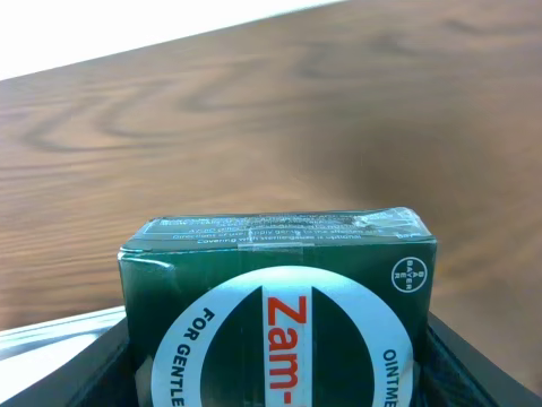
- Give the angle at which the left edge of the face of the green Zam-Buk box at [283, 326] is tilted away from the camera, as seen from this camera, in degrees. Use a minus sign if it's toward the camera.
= -3
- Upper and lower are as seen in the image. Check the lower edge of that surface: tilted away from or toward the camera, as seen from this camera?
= Away from the camera
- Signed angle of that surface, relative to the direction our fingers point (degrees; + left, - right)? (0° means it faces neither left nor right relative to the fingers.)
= -3
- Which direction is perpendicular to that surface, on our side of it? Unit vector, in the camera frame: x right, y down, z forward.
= (0.00, 0.22, -0.97)
